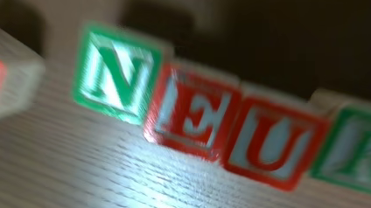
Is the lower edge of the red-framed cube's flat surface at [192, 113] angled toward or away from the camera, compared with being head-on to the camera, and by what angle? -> away by 12°
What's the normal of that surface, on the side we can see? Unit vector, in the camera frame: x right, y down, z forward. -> x=-0.09, y=0.18, z=-0.98
